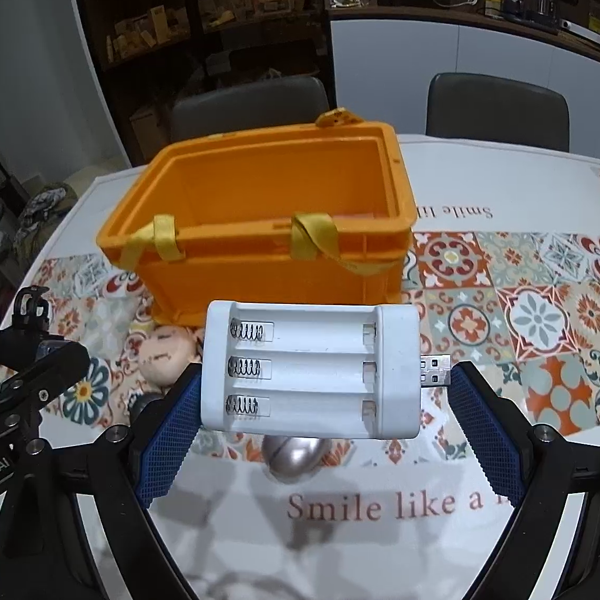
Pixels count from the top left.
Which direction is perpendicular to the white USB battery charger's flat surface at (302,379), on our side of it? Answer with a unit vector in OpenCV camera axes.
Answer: [-0.07, -0.31, -0.95]
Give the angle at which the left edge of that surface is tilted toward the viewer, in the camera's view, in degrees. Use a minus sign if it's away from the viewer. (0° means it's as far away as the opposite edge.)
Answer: -4
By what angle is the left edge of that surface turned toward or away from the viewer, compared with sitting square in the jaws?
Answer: 1 degree toward
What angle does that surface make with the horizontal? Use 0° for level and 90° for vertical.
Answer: 19 degrees
